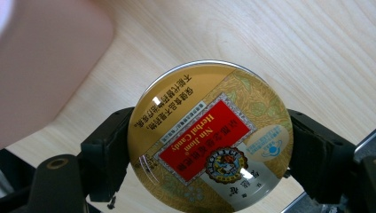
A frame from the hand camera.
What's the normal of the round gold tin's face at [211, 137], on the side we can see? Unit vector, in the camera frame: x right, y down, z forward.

[-0.04, 0.24, -0.97]

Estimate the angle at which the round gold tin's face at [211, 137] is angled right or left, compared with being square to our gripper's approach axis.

3 degrees left

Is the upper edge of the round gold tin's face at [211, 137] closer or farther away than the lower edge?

closer

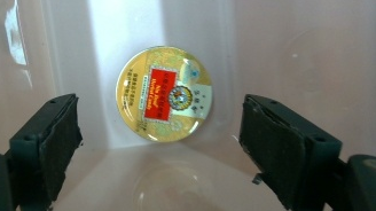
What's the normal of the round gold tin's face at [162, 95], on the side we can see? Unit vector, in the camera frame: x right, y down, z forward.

[0.22, 0.14, -0.97]

